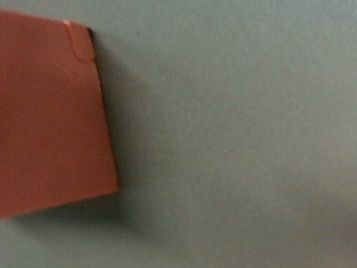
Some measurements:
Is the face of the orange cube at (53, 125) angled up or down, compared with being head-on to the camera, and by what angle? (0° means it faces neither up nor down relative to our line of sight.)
up by 7 degrees
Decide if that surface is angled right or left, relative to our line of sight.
right
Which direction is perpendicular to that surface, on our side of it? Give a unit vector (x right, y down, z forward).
[0.84, -0.07, -0.54]
